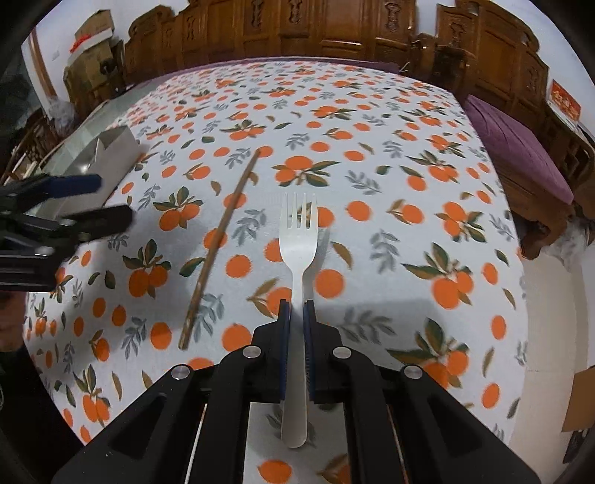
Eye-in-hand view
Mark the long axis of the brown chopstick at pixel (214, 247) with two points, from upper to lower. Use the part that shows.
(258, 149) and (181, 349)

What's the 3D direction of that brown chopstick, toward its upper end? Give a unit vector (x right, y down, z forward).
(0.18, -0.84, 0.51)

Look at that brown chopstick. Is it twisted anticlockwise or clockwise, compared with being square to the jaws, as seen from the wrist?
clockwise

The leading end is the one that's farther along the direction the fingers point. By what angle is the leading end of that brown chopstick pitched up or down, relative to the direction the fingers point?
46° up

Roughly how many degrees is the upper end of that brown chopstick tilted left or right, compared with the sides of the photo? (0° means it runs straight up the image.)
21° right

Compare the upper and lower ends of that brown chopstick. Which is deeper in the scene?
the upper end

